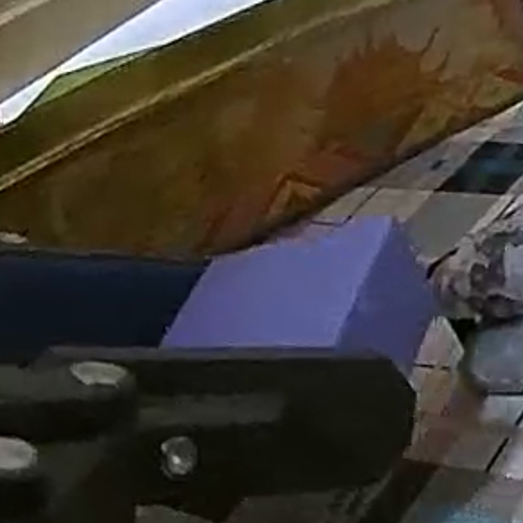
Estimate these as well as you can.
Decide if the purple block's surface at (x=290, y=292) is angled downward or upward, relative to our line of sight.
Up.

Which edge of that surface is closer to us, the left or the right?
Right.

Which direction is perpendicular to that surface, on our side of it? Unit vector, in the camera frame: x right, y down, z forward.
[-0.45, -0.78, -0.43]

